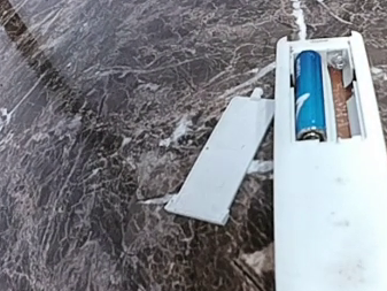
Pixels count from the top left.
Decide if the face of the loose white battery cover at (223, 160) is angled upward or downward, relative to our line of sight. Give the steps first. Normal (right, down, forward): [-0.39, -0.63, -0.67]
Result: Up
